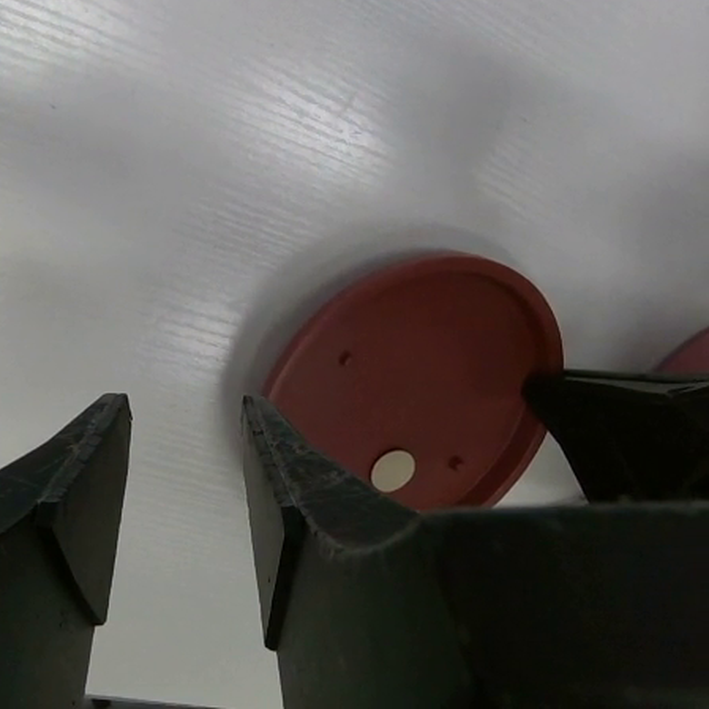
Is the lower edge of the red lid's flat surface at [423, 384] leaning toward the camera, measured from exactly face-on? No
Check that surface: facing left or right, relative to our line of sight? Right
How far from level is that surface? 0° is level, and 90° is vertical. 3°
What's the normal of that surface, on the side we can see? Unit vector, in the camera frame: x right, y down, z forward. (0.41, 0.42, -0.81)
